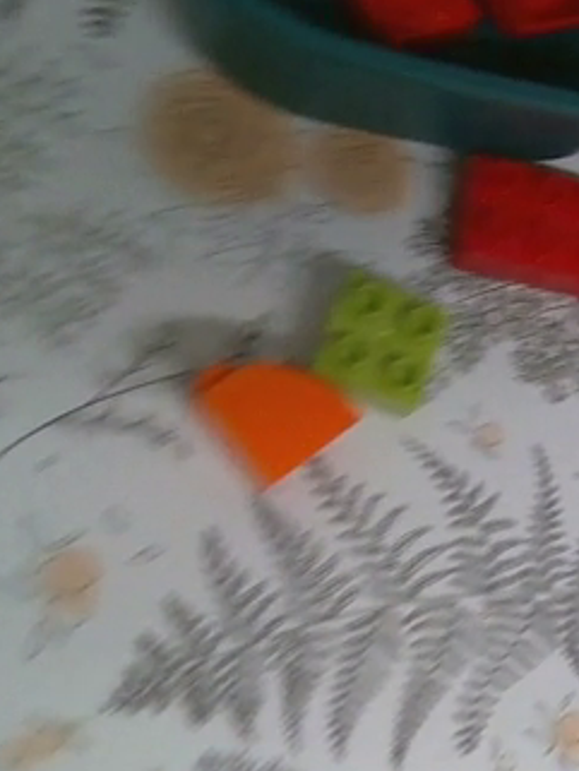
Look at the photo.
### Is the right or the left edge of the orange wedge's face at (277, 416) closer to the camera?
The left edge.

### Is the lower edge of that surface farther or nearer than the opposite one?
Nearer.

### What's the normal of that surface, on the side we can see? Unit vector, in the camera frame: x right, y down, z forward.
x=0.16, y=-0.18, z=-0.97

